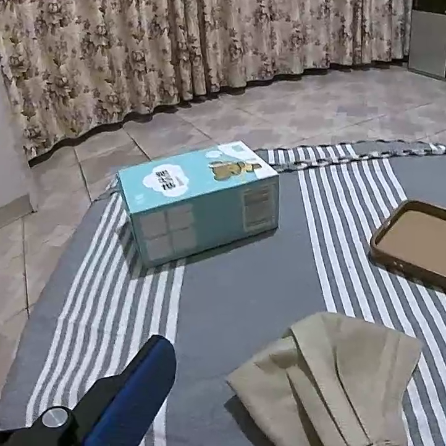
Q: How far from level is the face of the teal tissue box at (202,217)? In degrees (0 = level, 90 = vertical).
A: 85°
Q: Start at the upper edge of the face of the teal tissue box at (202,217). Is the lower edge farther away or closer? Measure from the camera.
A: farther away
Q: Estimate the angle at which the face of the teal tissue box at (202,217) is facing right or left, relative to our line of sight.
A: 19° right
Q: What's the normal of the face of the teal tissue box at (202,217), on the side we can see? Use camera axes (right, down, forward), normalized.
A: (0.33, 0.43, -0.84)
